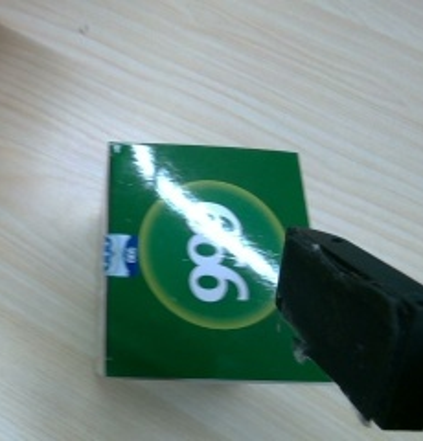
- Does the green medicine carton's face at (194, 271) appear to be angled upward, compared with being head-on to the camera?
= Yes.
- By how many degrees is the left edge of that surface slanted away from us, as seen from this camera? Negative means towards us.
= -15
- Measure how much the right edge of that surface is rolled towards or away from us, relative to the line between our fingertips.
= 1 degree away.
